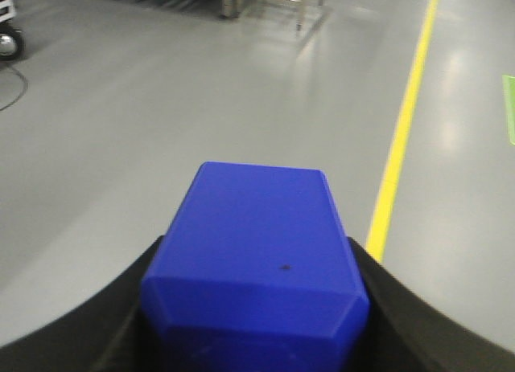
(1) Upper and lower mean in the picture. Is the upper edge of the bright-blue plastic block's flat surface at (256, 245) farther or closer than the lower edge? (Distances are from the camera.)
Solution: farther
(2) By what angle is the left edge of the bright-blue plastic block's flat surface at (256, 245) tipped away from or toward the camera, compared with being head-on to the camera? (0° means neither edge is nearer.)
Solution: toward by 5°
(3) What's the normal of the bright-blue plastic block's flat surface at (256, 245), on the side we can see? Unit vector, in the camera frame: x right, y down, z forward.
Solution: [0.06, -0.88, -0.48]
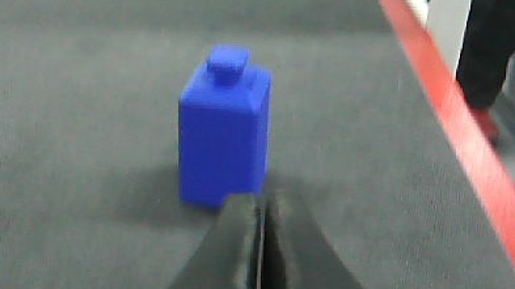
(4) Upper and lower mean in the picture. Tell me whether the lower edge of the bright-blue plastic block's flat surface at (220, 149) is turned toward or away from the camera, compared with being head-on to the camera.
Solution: away
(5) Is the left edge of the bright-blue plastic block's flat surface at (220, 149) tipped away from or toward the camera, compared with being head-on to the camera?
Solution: away
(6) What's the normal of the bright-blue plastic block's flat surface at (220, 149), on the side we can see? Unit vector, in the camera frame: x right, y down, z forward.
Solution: [-0.18, 0.52, -0.83]
